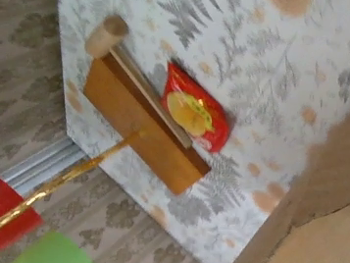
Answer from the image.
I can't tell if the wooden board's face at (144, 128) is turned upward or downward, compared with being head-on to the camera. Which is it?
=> downward
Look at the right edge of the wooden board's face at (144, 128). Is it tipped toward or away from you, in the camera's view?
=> toward me
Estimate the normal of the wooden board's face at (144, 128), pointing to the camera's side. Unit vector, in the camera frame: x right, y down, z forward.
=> (-0.71, 0.53, -0.47)
